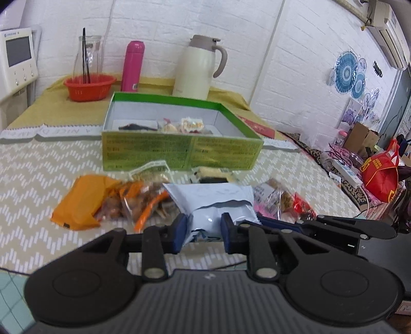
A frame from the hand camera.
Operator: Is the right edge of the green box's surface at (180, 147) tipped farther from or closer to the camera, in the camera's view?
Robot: farther from the camera
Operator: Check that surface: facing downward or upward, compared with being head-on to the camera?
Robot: downward
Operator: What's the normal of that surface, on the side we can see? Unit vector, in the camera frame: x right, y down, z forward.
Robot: [0.33, 0.61, -0.72]
